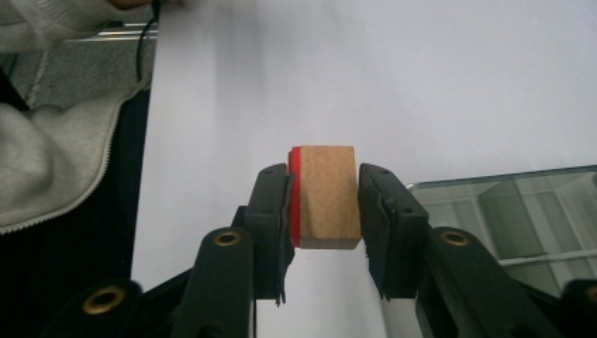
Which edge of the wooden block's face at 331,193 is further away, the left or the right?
The right edge.
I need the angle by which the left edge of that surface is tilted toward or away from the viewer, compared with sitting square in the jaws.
4 deg toward the viewer.
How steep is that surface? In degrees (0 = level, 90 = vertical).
5 deg.
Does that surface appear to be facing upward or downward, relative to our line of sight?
Upward.
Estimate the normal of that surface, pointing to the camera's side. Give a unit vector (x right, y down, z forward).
[0.08, -0.46, -0.88]
